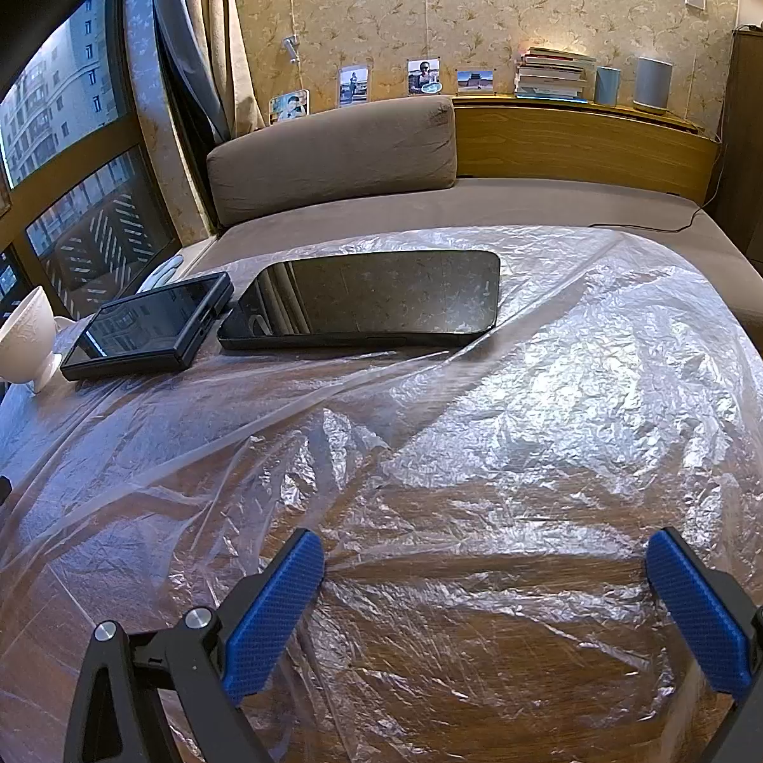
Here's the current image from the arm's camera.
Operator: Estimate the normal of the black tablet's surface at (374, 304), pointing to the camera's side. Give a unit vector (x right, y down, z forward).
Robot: (-0.22, -0.66, -0.72)
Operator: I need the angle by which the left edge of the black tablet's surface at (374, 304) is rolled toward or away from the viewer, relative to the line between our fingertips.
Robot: away by 1°
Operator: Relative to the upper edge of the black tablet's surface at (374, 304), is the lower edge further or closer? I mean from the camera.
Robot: closer
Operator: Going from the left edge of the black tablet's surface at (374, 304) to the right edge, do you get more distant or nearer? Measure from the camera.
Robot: nearer
